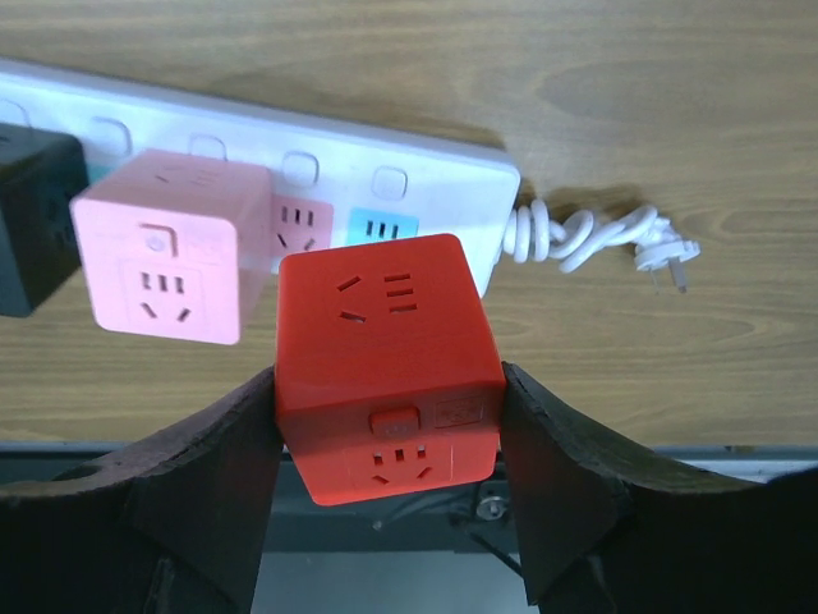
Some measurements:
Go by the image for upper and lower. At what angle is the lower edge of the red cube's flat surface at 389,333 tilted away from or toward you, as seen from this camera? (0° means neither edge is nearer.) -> toward me by 39 deg
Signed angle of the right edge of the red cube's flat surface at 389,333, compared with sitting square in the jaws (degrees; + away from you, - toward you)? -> -2
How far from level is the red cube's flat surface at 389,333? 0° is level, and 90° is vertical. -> 76 deg
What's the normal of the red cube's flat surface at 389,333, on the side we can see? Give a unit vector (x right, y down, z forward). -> x=-0.05, y=-0.67, z=-0.74
